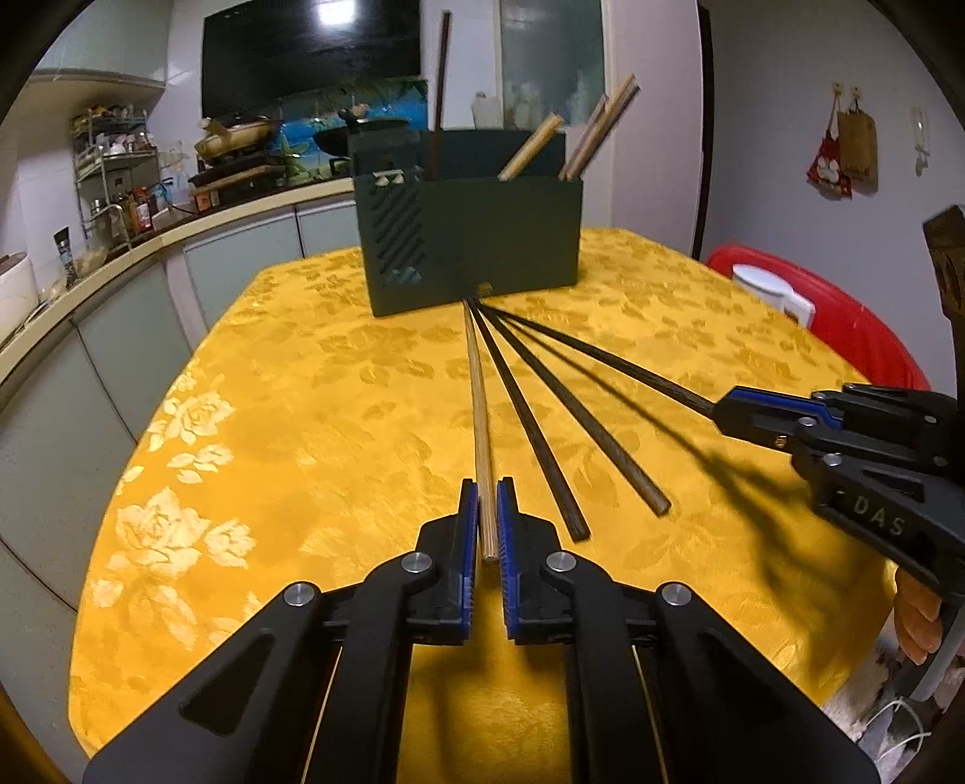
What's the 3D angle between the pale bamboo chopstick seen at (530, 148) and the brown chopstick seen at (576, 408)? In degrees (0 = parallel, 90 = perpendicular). 76°
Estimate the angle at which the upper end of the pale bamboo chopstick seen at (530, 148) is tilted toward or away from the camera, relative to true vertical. away by 4°
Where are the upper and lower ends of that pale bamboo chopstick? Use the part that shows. (559, 115) and (502, 181)
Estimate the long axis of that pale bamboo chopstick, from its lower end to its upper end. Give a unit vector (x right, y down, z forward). (0.59, -0.64, -0.50)
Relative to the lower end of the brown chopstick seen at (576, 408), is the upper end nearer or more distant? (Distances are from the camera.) more distant
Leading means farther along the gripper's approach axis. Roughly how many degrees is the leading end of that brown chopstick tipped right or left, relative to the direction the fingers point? left by 21°
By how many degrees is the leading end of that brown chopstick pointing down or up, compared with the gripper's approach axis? up by 21°
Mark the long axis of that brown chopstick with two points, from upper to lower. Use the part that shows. (480, 307) and (666, 513)
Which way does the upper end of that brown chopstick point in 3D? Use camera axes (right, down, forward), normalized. (-0.34, -0.54, 0.77)
